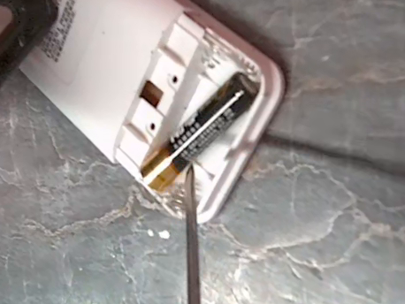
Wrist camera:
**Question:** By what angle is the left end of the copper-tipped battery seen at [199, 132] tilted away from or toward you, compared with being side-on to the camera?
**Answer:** Away from me by 25 degrees.

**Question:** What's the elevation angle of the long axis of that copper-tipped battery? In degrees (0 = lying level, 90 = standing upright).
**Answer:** 2 degrees.

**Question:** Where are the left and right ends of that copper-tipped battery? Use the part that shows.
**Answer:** [147, 183] and [251, 81]

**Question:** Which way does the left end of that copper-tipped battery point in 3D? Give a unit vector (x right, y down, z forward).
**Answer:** (-0.67, 0.60, 0.43)

